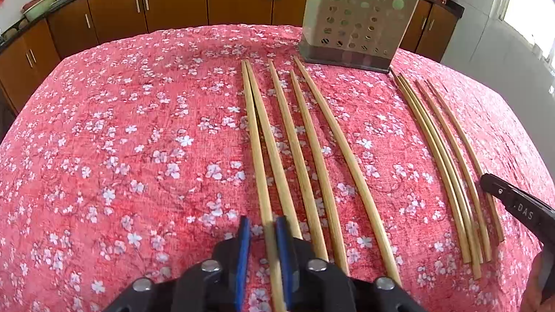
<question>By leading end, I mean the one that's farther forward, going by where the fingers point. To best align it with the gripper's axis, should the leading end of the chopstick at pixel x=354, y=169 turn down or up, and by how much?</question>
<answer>Turn it down by 40°.</answer>
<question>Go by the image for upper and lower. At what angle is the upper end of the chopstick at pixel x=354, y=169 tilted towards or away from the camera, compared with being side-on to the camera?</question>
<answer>Away by 37°.</answer>
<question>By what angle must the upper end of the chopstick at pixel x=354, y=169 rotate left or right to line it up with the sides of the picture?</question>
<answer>Turn it right by 24°.</answer>
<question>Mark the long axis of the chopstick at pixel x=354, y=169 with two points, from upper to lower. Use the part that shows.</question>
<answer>x=295, y=57 and x=396, y=287</answer>
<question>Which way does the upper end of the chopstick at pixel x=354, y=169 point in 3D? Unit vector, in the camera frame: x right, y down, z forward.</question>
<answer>(-0.20, -0.78, 0.59)</answer>
